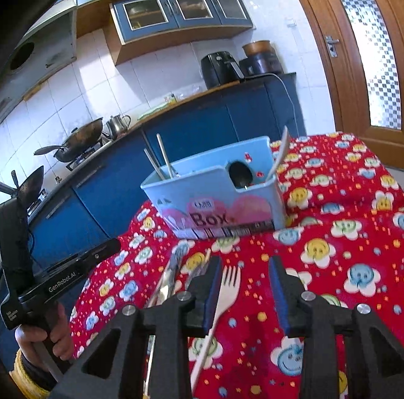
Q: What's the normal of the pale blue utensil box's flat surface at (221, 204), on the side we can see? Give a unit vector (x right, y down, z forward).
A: (-0.28, 0.61, -0.74)
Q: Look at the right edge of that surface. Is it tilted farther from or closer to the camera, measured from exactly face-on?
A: Closer
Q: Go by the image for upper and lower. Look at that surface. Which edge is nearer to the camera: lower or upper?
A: Upper
